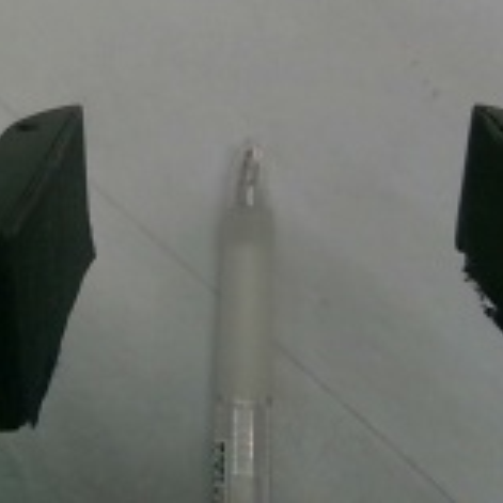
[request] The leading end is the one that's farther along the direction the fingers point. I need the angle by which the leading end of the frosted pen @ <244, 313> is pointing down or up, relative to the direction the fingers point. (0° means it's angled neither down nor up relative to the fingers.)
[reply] Up by 48 degrees
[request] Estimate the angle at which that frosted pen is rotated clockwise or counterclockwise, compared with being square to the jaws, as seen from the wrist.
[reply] Clockwise by 4 degrees
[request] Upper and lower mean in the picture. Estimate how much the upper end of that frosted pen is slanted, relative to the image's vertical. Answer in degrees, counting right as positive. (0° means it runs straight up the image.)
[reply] 2
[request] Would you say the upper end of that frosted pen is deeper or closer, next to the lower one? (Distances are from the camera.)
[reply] Deeper
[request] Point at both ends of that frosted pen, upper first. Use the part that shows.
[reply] <250, 145> and <238, 502>
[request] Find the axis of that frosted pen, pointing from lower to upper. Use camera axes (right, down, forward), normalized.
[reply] (0.03, -0.97, 0.25)
